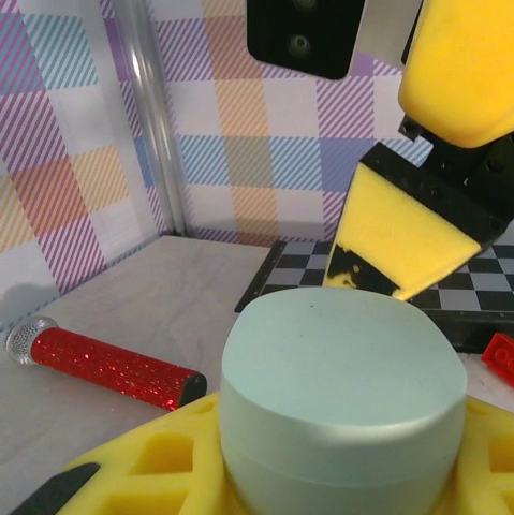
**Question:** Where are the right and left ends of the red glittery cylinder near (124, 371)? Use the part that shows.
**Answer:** (203, 397) and (34, 340)

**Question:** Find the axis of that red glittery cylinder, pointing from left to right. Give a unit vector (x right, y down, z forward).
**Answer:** [0.85, 0.16, -0.50]

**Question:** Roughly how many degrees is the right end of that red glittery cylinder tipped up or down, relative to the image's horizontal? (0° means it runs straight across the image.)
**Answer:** Down by 19 degrees.

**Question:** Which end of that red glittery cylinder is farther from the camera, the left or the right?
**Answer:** The left end.

